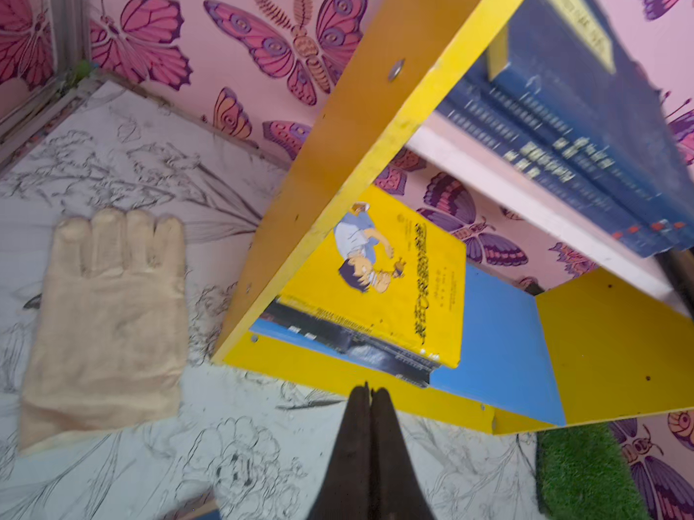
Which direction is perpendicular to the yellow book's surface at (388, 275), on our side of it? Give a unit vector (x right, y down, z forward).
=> x=0.47, y=-0.28, z=-0.84
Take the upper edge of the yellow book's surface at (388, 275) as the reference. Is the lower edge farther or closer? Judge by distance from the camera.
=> Closer.
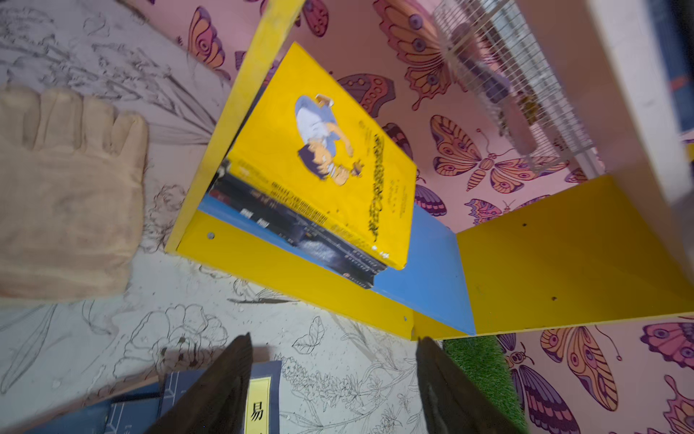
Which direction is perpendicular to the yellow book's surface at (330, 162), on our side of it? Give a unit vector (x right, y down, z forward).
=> x=0.65, y=-0.24, z=-0.72
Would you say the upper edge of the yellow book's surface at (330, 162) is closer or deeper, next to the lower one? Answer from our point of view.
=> Deeper.
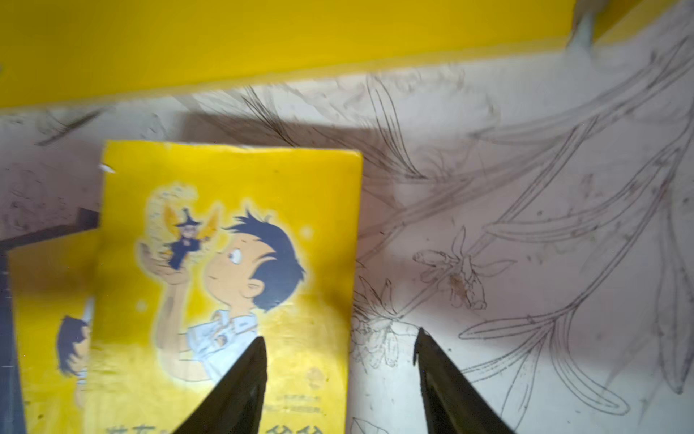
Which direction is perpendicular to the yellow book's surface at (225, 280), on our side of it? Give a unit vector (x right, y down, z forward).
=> x=-0.10, y=0.00, z=-0.99
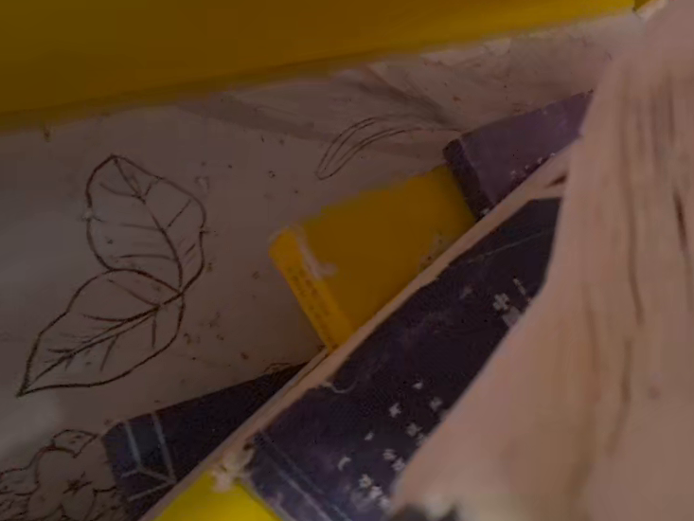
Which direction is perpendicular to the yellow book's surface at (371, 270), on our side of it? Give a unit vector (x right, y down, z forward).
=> x=0.47, y=-0.26, z=-0.84
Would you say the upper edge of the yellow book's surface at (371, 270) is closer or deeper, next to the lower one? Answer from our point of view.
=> Deeper.
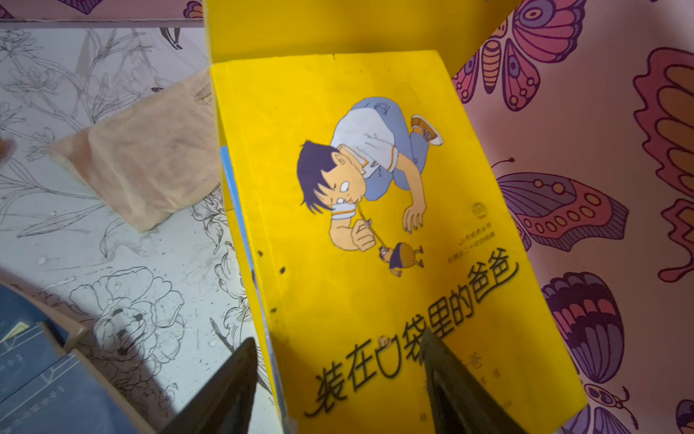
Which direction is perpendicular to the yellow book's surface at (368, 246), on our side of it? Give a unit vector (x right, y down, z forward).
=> x=0.27, y=-0.23, z=-0.93
